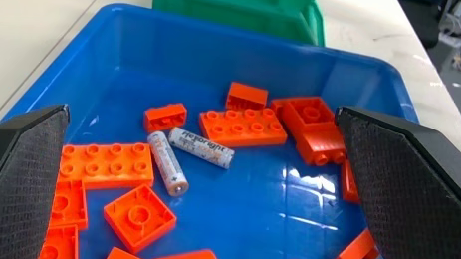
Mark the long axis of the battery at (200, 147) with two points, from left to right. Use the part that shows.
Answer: (169, 133) and (231, 161)
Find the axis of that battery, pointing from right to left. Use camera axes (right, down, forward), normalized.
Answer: x=-0.92, y=-0.39, z=0.11
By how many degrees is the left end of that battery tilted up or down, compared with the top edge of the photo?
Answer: Up by 24 degrees
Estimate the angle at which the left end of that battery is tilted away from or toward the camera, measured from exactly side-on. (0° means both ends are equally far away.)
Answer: Away from the camera by 9 degrees
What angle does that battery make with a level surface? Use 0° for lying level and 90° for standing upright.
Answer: 3 degrees
